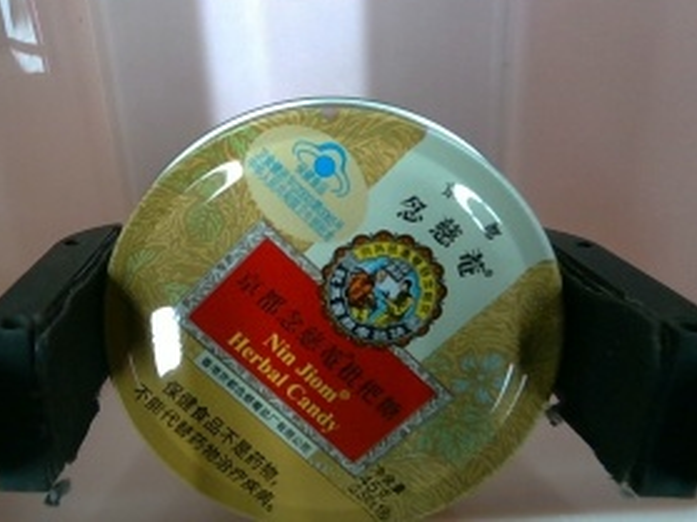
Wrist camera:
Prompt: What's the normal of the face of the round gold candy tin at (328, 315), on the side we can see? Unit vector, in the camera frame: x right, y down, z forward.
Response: x=0.07, y=0.30, z=-0.95

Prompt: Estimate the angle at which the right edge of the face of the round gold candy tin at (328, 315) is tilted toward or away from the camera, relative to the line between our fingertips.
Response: 4 degrees toward the camera

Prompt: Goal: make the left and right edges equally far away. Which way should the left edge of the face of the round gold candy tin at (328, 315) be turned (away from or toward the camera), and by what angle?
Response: turn it 2 degrees away from the camera

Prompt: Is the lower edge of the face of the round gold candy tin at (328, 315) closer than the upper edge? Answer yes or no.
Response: no

